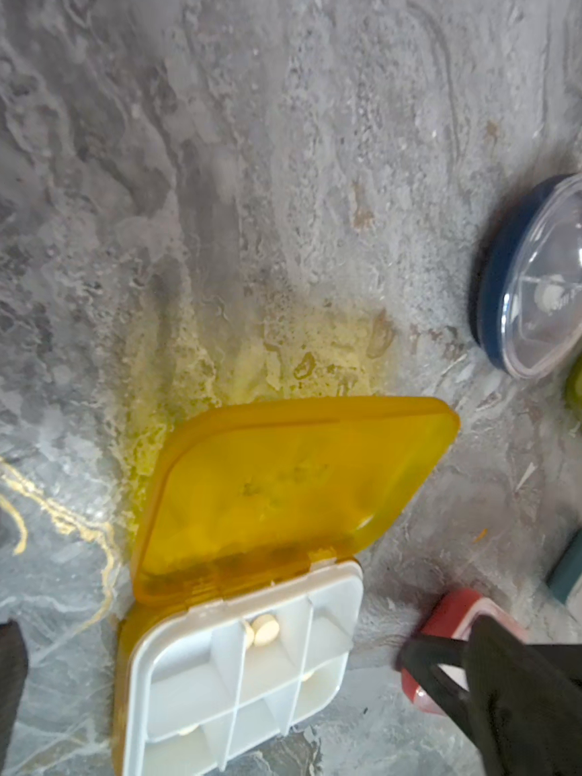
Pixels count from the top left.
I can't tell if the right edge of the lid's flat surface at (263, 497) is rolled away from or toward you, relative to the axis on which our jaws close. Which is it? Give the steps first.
Normal (right, down, forward): [0.49, 0.44, -0.75]
Line between the fingertips: [0.99, -0.01, 0.11]
Result: away
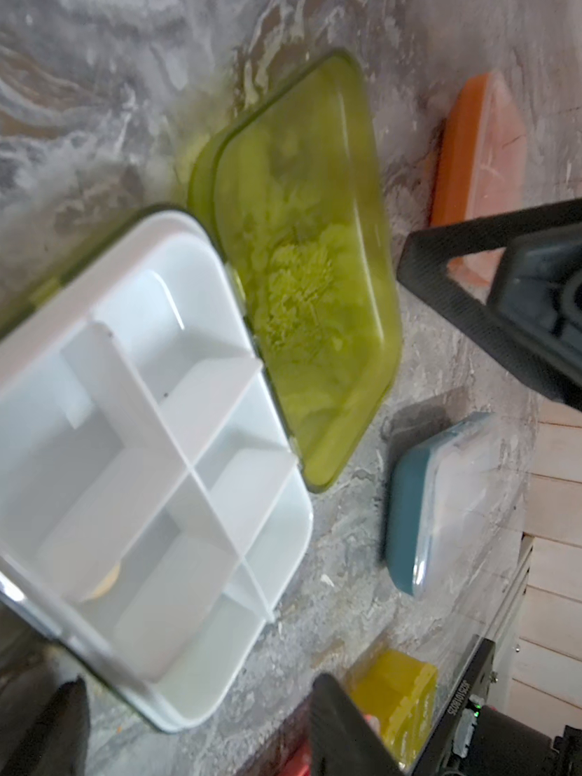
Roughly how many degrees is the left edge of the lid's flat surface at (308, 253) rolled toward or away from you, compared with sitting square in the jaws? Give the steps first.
Normal (right, down, forward): [0.83, 0.12, -0.55]
Line between the fingertips: [0.98, 0.00, 0.19]
Result: toward by 45°
